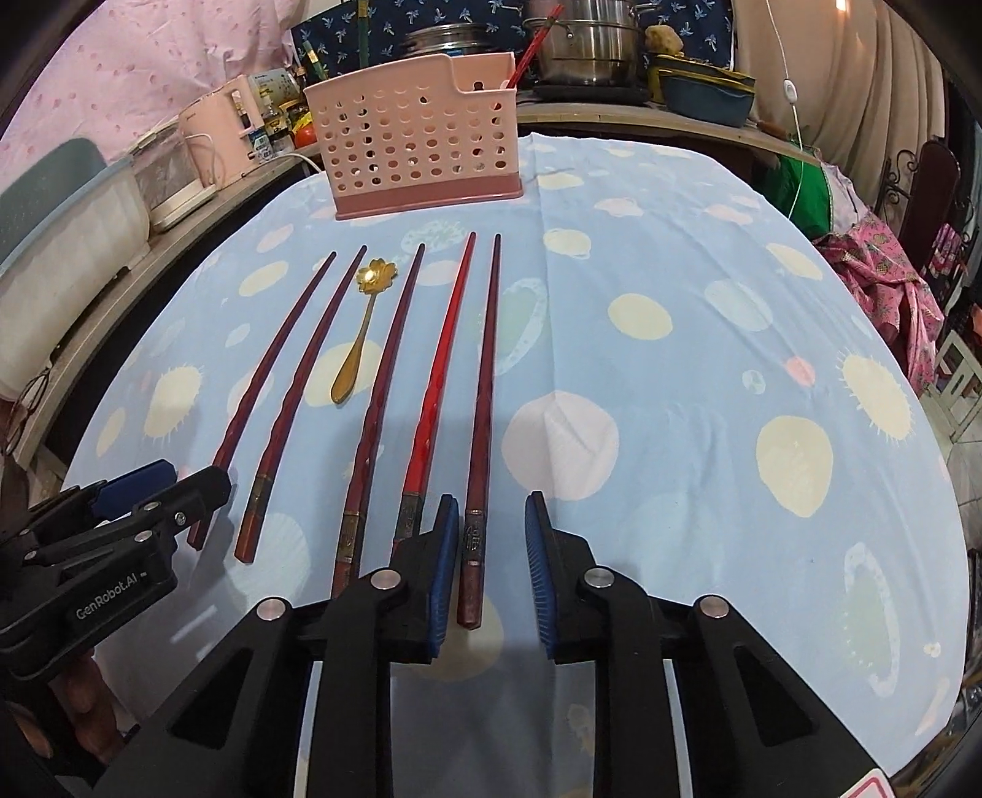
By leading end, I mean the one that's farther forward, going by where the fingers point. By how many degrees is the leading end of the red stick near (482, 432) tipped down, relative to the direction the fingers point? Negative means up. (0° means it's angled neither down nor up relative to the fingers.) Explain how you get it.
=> Ends: upper (498, 234); lower (468, 629)
Axis, lower to upper (right, down, forward): x=0.05, y=-0.78, z=0.63
Fingers: x=0.00, y=-0.22, z=0.98
Result: -38
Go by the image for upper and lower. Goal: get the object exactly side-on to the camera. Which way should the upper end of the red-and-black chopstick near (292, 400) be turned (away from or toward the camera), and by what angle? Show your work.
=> Ends: upper (365, 246); lower (243, 562)
Axis, lower to upper (right, down, forward): x=0.01, y=-0.78, z=0.63
Result: Turn it toward the camera by 41°.
